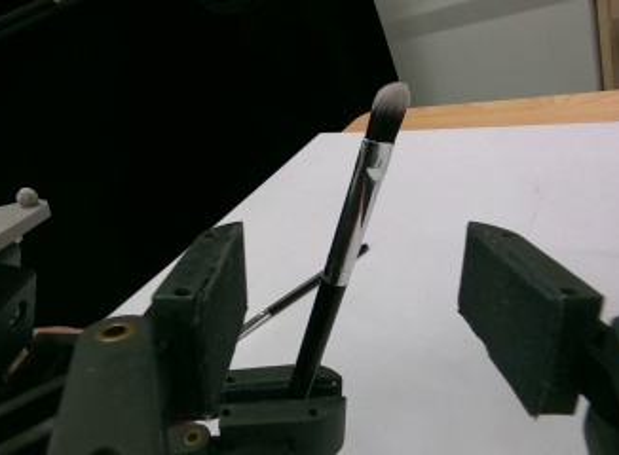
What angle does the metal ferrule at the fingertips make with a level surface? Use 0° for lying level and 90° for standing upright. 51°
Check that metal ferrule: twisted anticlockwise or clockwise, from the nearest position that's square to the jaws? clockwise
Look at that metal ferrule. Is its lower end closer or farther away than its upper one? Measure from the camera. farther away
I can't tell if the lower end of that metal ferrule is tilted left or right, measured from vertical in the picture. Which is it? left
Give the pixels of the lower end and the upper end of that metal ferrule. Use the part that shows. (333, 284) and (378, 141)
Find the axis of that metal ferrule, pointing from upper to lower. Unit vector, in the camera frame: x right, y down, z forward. [-0.22, 0.86, 0.46]
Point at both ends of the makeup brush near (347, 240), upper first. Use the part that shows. (399, 81) and (295, 400)
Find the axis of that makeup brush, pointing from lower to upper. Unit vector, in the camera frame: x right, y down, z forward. [0.24, -0.87, -0.44]
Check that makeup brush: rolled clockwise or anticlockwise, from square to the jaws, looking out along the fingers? clockwise
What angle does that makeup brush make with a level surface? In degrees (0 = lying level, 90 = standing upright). 50°
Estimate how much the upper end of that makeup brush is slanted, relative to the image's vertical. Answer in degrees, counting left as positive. -18
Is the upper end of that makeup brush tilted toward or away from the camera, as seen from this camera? toward
